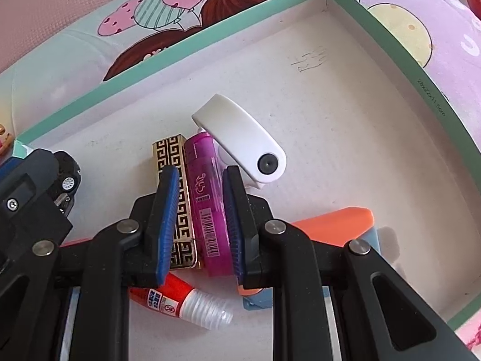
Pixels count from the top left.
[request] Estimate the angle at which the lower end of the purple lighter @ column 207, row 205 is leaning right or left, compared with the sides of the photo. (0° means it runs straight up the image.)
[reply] 9° right
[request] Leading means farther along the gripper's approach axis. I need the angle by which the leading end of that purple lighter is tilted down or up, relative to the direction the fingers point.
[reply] 46° up
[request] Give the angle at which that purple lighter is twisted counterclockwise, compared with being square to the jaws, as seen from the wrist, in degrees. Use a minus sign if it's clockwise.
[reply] 11
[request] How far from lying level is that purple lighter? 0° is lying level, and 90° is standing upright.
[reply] 7°
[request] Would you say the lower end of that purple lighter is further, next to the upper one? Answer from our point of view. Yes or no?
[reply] No
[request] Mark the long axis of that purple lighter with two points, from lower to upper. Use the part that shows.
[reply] column 218, row 276 and column 196, row 132
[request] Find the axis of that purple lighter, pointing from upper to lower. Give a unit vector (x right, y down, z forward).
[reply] [0.19, 0.96, -0.20]
